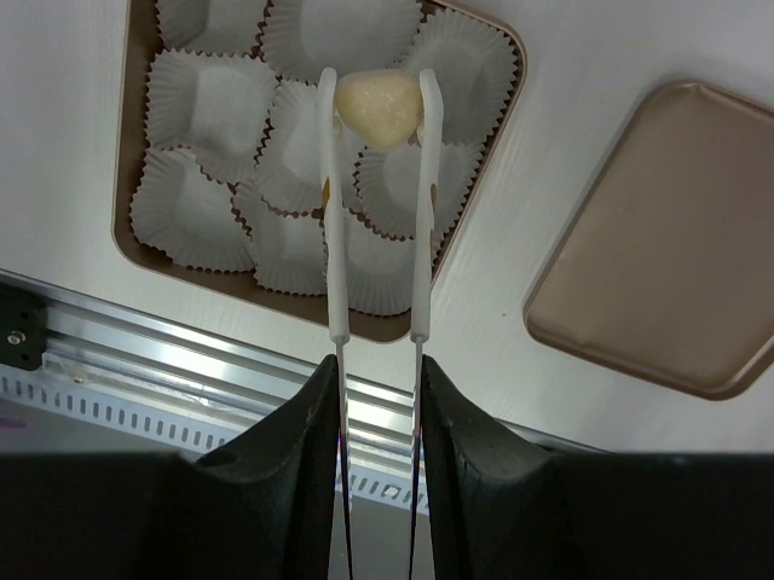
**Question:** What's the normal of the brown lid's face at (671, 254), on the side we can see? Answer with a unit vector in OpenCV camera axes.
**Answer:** x=-0.04, y=0.48, z=-0.88

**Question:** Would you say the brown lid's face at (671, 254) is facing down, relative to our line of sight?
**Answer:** Yes.

